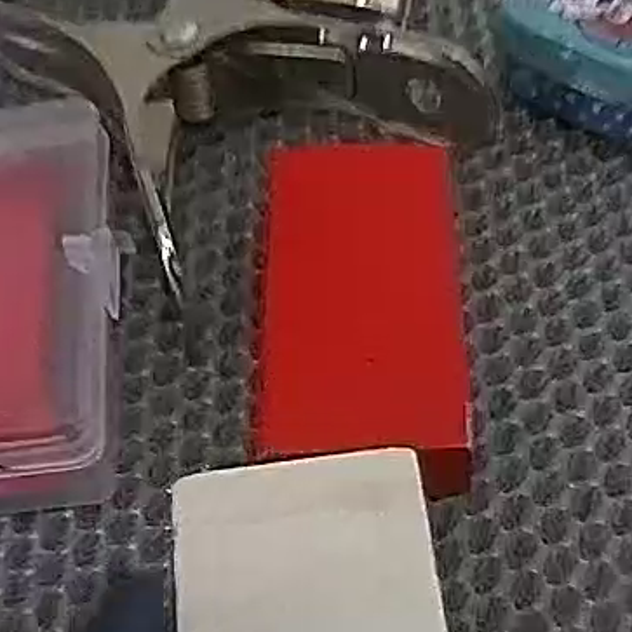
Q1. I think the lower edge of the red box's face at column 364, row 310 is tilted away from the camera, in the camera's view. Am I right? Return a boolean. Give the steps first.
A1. Normal (right, down, forward): (-0.04, -0.60, -0.80)
Result: false

